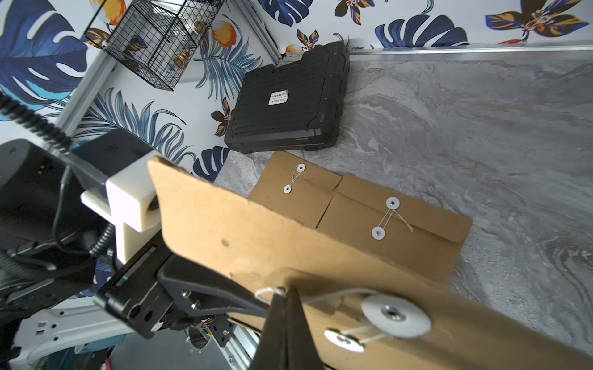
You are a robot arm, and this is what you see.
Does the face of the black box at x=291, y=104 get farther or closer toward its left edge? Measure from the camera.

Farther.

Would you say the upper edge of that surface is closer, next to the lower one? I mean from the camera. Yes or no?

No.

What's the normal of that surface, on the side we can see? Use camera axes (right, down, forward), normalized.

(-0.47, -0.34, -0.81)

